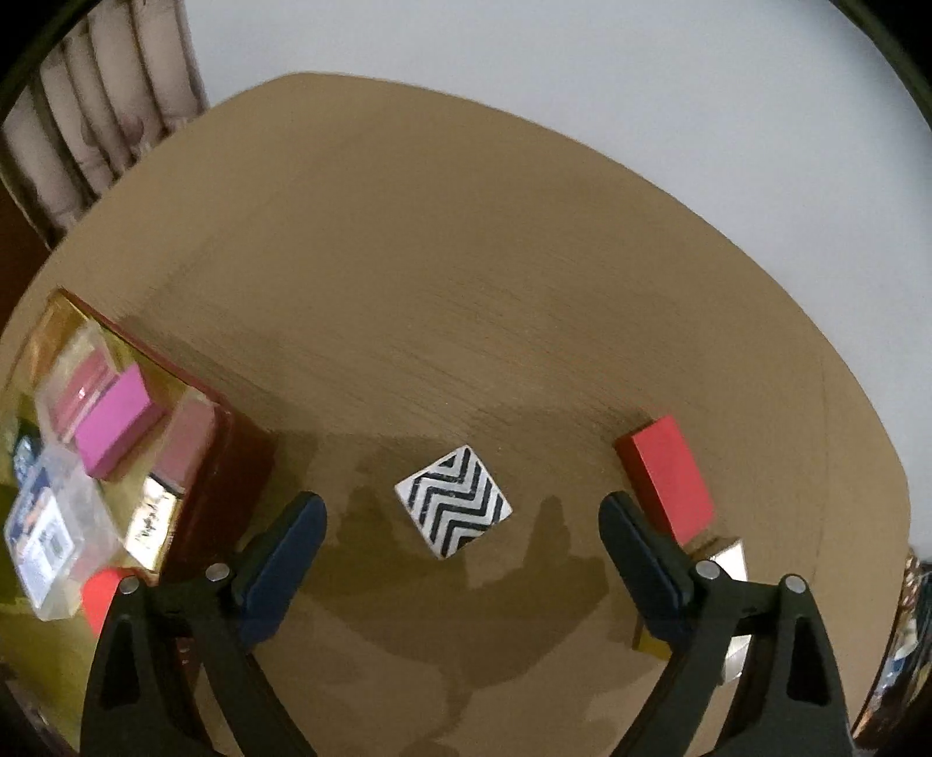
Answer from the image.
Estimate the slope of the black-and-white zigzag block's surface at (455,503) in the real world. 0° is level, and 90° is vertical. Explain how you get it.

Normal (right, down, forward): (0.13, -0.36, -0.92)
Up: (0.13, -0.38, -0.91)
Result: 1°.

